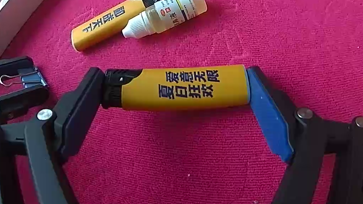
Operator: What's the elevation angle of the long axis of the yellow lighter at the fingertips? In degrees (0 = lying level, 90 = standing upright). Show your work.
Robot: Ends: right column 249, row 85; left column 102, row 87
Axis, left to right (right, down, forward): [1.00, -0.02, -0.01]
Up: [-0.23, -0.28, -0.93]
Result: 12 deg.
